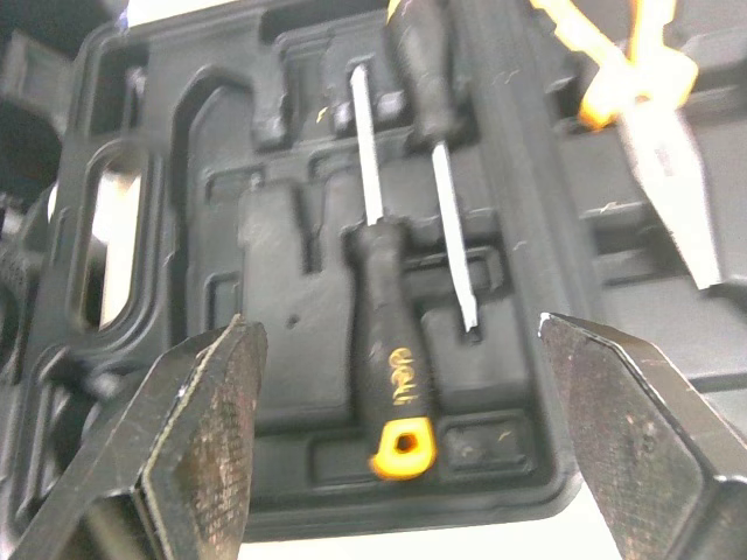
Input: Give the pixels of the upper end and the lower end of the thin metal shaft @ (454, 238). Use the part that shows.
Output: (437, 143) and (471, 331)
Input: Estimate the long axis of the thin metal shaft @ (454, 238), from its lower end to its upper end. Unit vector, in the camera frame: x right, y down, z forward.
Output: x=-0.10, y=-0.93, z=0.36
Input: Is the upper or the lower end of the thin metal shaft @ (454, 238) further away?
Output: the upper end
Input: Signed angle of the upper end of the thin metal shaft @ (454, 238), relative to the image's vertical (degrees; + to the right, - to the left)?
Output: -10
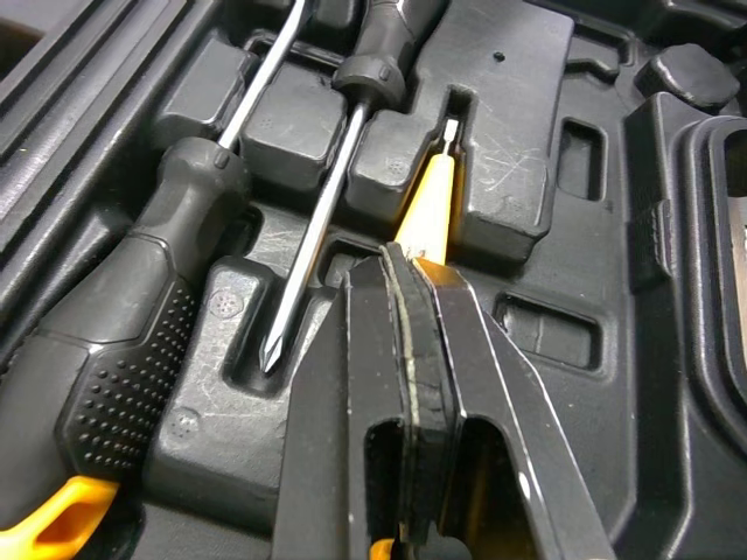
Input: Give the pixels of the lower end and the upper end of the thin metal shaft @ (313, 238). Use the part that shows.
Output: (263, 372) and (364, 103)
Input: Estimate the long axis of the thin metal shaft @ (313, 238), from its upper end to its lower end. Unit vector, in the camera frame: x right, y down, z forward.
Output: x=-0.25, y=0.86, z=-0.44
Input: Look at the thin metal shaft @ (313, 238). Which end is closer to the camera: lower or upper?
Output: the lower end
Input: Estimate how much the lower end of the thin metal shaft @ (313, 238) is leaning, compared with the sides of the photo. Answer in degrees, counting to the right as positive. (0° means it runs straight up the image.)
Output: -21
